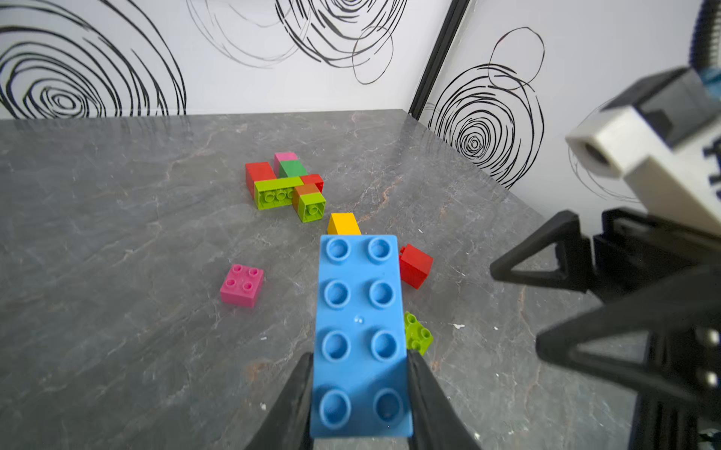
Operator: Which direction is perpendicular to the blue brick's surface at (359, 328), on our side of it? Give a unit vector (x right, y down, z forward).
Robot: (0.08, -0.45, -0.89)
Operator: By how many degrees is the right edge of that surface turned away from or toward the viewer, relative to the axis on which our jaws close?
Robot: Away by 4 degrees
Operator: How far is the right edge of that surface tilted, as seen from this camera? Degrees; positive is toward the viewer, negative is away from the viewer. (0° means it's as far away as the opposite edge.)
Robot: -4
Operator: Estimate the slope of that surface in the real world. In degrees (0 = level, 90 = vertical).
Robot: 22 degrees
